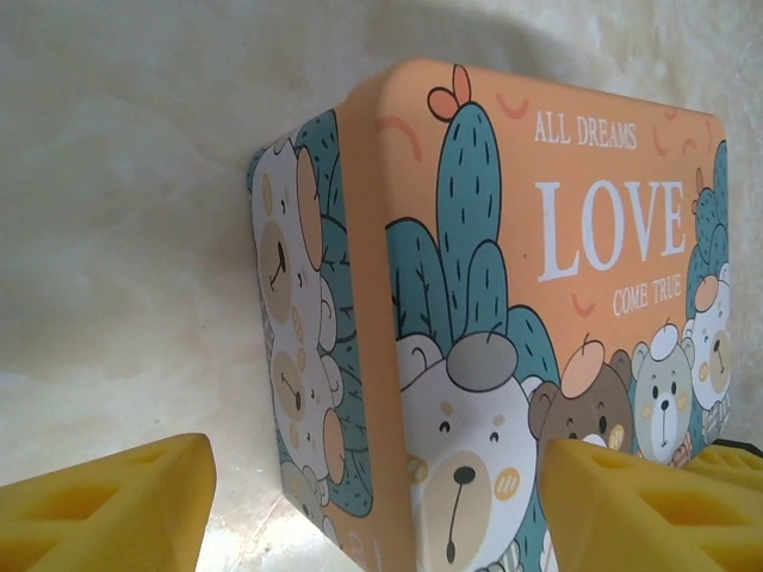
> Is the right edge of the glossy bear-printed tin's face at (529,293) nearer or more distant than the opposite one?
more distant
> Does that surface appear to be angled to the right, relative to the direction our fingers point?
yes
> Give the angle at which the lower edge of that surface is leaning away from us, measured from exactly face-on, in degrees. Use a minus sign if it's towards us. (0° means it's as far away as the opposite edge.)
4
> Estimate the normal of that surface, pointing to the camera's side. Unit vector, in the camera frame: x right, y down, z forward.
(0.60, 0.03, -0.80)
